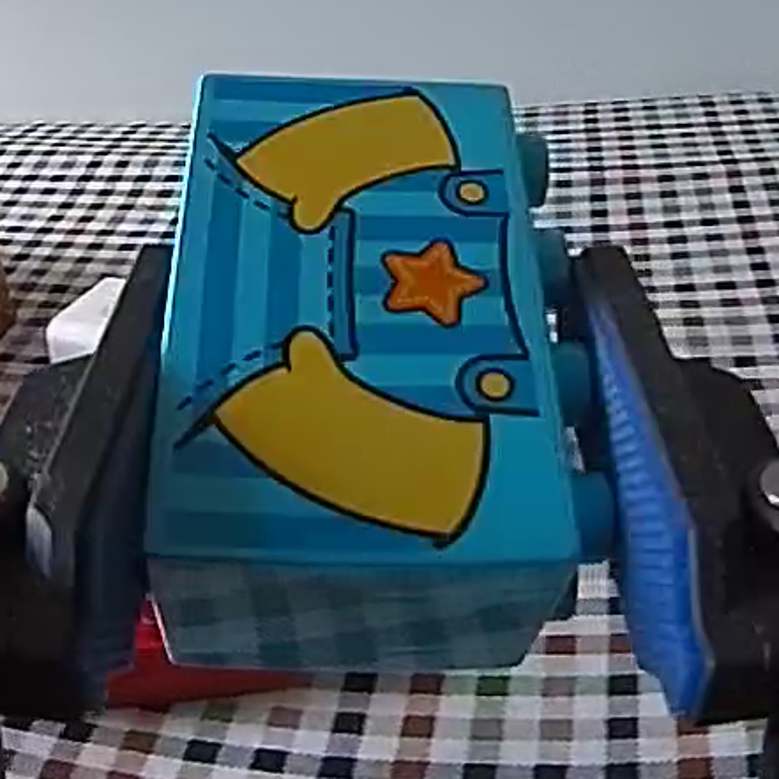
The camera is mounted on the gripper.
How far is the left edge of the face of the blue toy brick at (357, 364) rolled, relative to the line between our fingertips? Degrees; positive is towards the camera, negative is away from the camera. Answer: 1
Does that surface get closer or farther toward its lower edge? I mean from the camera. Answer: closer
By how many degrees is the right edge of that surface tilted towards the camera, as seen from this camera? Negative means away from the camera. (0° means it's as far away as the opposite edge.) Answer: -1
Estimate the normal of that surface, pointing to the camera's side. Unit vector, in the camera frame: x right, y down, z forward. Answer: (0.03, -0.52, -0.85)
